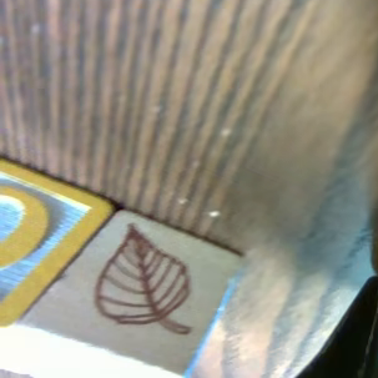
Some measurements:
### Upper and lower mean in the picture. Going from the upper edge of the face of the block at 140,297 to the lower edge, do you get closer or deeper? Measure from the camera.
closer

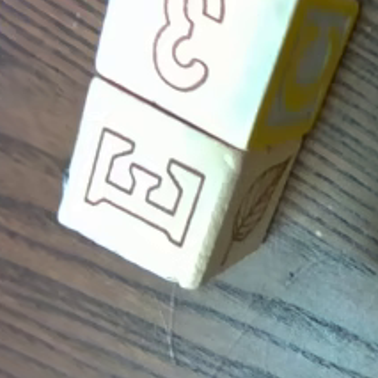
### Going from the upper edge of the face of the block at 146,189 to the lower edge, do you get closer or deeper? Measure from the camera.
deeper

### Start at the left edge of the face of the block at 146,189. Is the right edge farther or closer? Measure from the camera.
closer

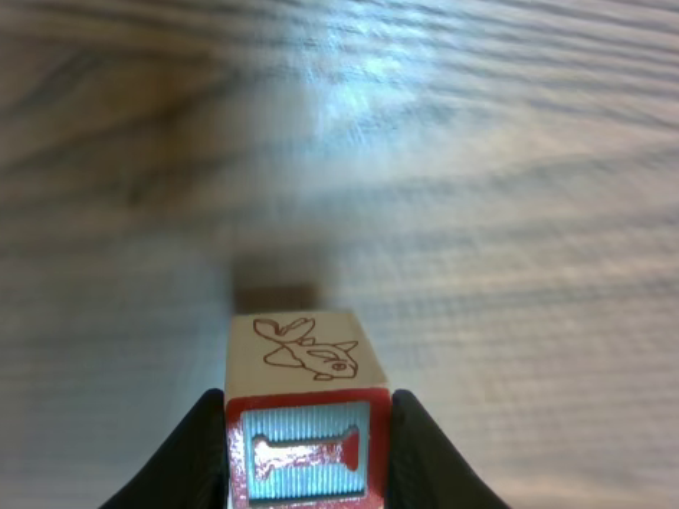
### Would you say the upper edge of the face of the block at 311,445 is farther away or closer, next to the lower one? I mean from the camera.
closer

